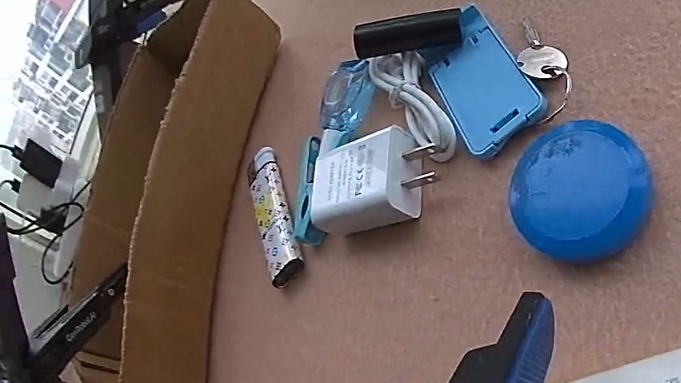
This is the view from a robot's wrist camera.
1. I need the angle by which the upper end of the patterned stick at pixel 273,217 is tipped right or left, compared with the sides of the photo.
13° left
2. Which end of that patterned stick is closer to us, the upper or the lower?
The lower end
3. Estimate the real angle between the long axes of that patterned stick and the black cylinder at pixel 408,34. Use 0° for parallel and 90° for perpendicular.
65°
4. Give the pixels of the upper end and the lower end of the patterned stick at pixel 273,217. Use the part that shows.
259,148 and 291,286
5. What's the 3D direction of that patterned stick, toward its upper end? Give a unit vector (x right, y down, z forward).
[-0.27, -0.70, 0.66]
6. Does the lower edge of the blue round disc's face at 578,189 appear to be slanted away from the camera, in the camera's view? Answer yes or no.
No
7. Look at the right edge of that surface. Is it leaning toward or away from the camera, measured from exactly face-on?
Toward the camera
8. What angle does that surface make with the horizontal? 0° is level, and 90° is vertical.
1°
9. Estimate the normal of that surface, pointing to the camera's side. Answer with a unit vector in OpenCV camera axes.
[-0.70, -0.33, -0.64]
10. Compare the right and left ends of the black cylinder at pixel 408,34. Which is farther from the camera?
The left end
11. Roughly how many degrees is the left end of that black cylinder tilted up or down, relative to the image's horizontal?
9° down
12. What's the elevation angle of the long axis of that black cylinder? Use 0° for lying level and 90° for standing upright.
19°
